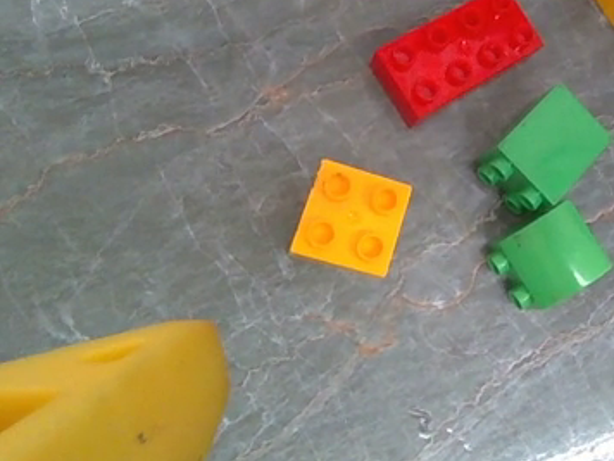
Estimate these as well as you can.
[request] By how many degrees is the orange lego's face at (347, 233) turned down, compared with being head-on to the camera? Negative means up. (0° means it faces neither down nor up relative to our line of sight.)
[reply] -2
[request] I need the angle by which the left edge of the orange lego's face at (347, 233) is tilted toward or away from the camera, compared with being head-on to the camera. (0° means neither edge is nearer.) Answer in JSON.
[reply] {"direction": "toward", "degrees": 7}
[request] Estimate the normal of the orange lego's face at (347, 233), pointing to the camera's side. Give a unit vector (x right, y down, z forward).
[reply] (0.06, -0.04, -1.00)
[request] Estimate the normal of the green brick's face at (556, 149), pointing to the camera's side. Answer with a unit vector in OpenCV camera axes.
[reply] (0.03, -0.07, -1.00)
